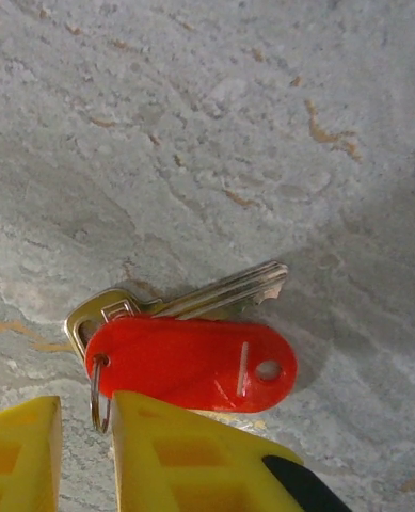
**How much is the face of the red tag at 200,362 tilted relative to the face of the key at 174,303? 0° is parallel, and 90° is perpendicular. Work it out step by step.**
Normal (right, down, forward): (0.13, 0.15, -0.98)
Other normal: (0.09, 0.19, -0.98)
Result: 3°.

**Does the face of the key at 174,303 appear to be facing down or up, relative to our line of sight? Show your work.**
Normal (right, down, forward): (0.09, 0.19, -0.98)
Result: Down.

